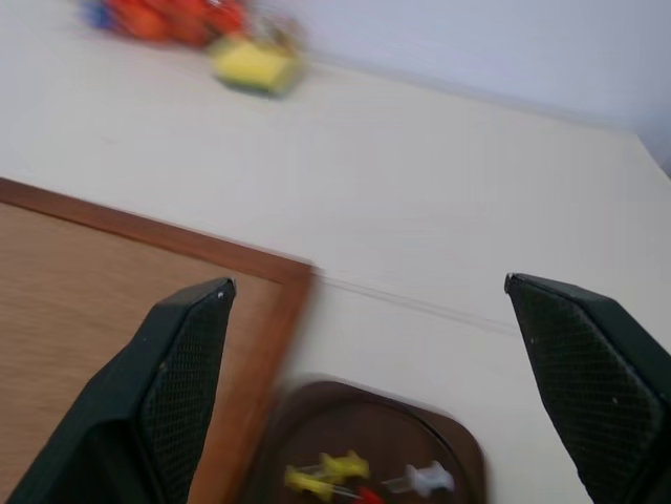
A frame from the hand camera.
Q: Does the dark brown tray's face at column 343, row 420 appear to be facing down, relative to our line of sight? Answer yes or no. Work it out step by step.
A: Normal (right, down, forward): x=0.18, y=-0.72, z=-0.66
Result: No.
